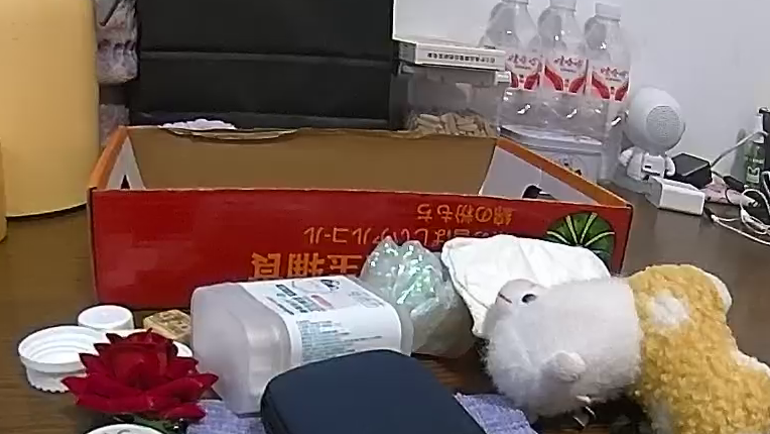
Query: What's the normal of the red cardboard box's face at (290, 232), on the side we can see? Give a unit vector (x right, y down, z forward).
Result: x=0.24, y=0.30, z=-0.92
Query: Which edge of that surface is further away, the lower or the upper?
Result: lower
